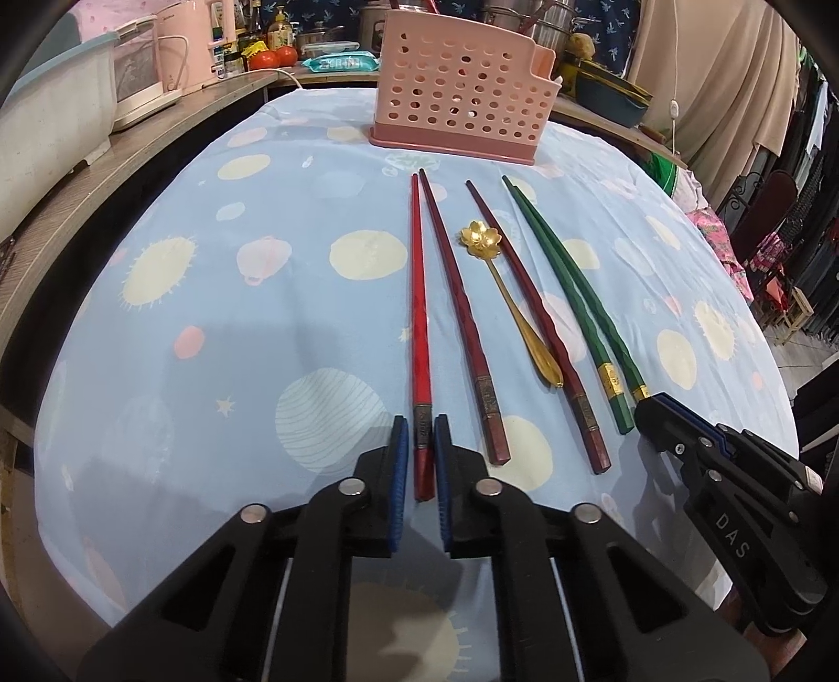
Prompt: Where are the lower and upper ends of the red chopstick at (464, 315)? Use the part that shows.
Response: (501, 464) and (421, 169)

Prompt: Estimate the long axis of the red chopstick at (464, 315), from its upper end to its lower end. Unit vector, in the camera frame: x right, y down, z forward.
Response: (0.13, 0.83, -0.55)

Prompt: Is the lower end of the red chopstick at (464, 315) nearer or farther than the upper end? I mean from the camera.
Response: nearer

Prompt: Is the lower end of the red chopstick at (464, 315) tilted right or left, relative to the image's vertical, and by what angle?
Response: 15° right

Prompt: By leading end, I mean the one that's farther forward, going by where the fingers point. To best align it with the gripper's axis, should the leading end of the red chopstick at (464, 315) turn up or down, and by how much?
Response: turn it 41° down

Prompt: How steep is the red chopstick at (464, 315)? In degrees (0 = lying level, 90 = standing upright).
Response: 1°

